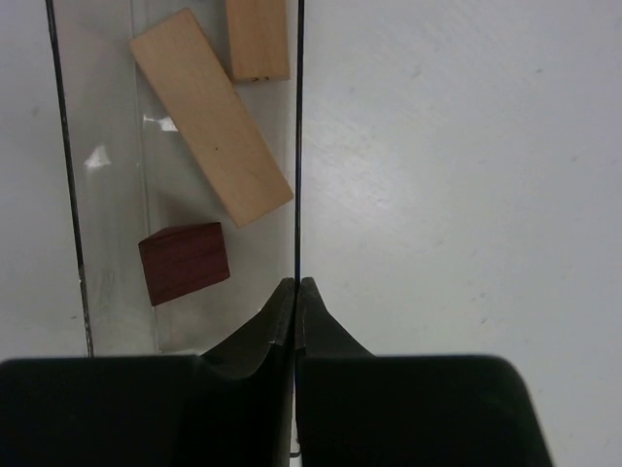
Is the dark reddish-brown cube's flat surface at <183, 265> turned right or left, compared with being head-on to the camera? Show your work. Normal (right, down, forward): (0.45, 0.17, -0.87)
Result: Right
